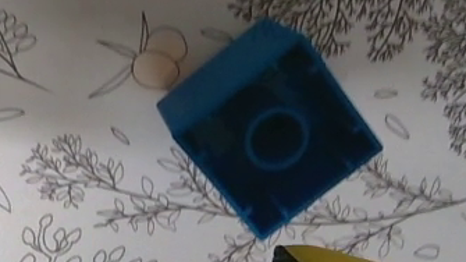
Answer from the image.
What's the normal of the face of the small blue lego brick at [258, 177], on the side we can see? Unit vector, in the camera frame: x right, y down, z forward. (0.32, 0.29, -0.90)
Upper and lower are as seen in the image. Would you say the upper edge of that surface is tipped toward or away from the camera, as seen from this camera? toward the camera
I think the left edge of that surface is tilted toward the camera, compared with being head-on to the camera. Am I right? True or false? true
